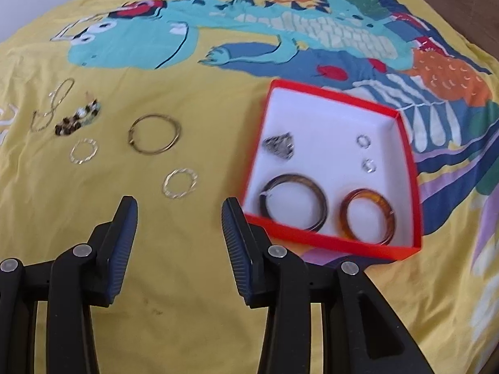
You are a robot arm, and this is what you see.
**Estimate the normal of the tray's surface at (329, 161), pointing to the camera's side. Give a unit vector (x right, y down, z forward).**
[0.11, -0.51, -0.85]

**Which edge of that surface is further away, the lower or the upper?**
The upper edge

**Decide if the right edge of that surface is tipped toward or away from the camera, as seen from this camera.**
Away from the camera

